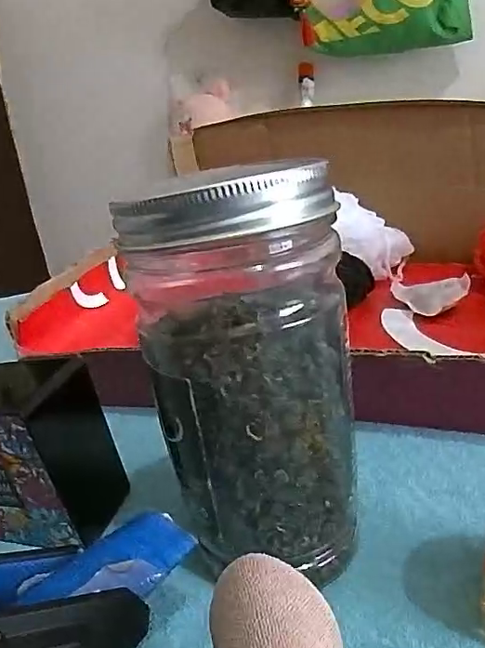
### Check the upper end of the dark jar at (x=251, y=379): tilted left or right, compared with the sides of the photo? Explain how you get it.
Ends: upper (x=209, y=170); lower (x=292, y=589)
Result: left

